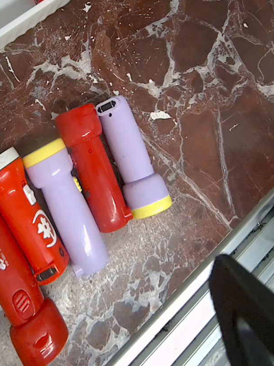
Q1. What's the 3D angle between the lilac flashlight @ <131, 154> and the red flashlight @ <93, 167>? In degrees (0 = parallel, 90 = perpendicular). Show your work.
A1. Ends: lower <154, 215>; upper <110, 98>
Axis, upper to lower (right, down, forward): x=0.35, y=0.94, z=0.05
Other ends: upper <72, 109>; lower <116, 230>
Other axis, lower to upper: x=-0.35, y=-0.91, z=-0.21
Result: 9°

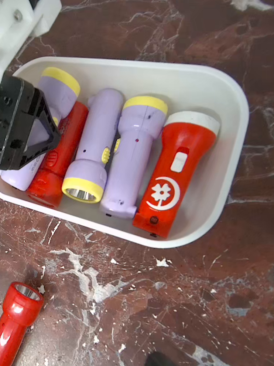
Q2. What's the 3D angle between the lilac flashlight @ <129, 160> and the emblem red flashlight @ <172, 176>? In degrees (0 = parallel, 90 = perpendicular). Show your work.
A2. Ends: lower <112, 217>; upper <149, 96>
Axis, upper to lower (right, down, forward): x=-0.26, y=0.94, z=-0.21
Other ends: upper <197, 112>; lower <149, 233>
Other axis, lower to upper: x=0.33, y=-0.93, z=0.14
Result: 5°

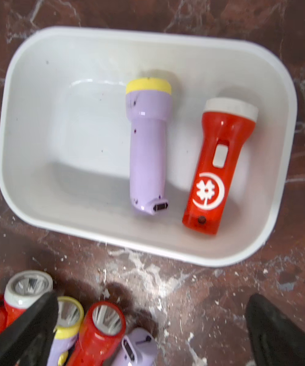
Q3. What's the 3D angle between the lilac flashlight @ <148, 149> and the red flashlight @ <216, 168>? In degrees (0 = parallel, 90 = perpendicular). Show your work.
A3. Ends: lower <146, 214>; upper <150, 77>
Axis, upper to lower (right, down, forward): x=-0.03, y=1.00, z=0.05
Other ends: upper <235, 99>; lower <199, 231>
Other axis, lower to upper: x=0.21, y=-0.95, z=-0.21
Result: 14°

